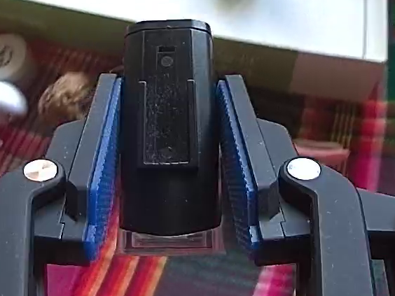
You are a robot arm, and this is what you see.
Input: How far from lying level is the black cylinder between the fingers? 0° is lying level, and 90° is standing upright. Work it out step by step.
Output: Ends: upper [172, 19]; lower [165, 236]
Axis, lower to upper (right, down, forward): x=0.01, y=-0.98, z=0.17
Up: x=-0.06, y=-0.38, z=-0.92
Result: 12°
